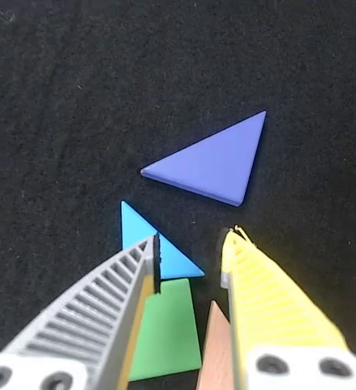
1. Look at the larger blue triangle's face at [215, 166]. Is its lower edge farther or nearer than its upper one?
nearer
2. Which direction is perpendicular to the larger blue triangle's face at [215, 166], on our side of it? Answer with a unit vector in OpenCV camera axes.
(0.07, -0.22, -0.97)
